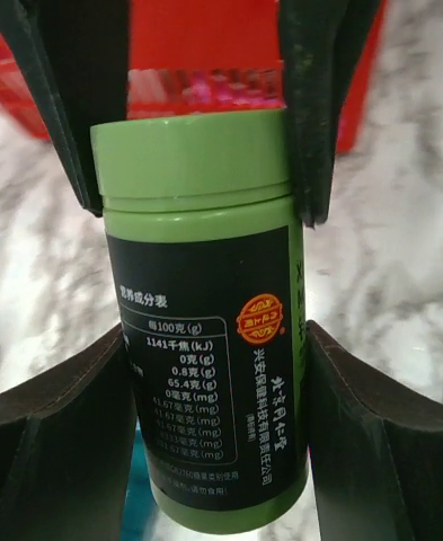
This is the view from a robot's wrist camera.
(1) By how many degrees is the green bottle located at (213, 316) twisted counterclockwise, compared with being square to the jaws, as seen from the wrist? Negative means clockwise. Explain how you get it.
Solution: Ends: upper (200, 114); lower (228, 533)
Axis, lower to upper (right, down, forward): x=-0.05, y=-0.95, z=-0.30
Fingers: x=0.03, y=-0.76, z=0.65
Result: 2
